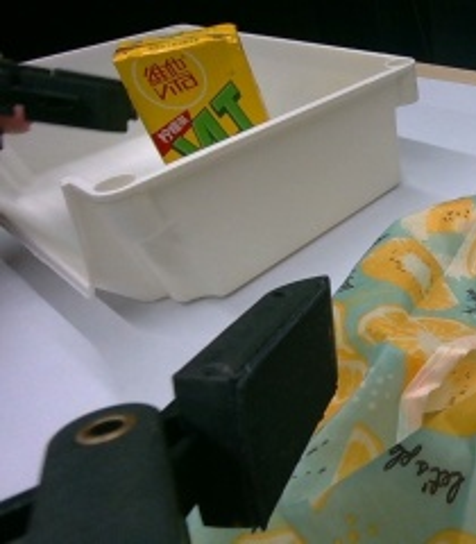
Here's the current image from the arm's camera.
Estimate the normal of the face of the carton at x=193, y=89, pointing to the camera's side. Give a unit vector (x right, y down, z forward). (0.11, 0.51, -0.85)
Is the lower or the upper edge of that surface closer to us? Upper.
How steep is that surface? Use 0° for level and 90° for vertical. 88 deg.
